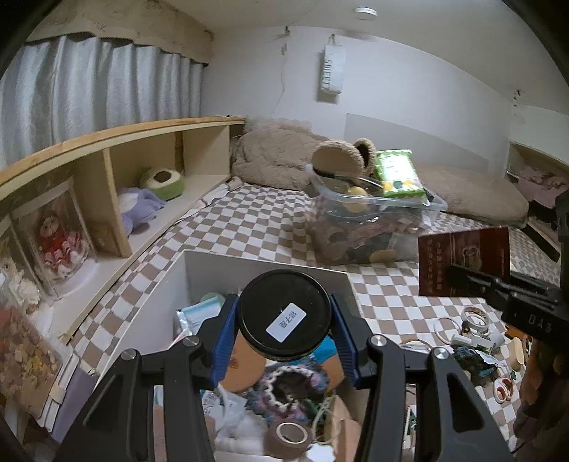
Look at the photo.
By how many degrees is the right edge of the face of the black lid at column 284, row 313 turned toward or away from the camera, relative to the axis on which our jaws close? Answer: 1° toward
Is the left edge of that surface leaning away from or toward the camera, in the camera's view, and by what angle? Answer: 0°
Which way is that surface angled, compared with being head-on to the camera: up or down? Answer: Up
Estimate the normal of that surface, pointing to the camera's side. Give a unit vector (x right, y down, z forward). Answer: x=0.01, y=-0.65, z=-0.76
